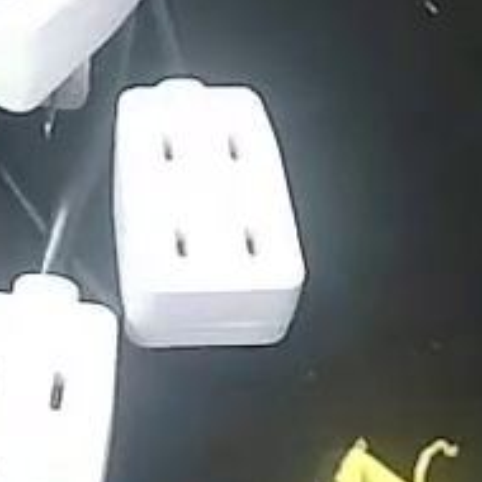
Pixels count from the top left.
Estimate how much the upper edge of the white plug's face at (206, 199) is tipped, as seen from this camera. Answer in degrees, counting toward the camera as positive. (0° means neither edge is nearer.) -41
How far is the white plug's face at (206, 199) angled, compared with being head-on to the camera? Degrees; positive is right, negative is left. 8
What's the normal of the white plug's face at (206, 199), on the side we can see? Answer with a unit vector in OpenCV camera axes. [0.13, -0.62, -0.77]
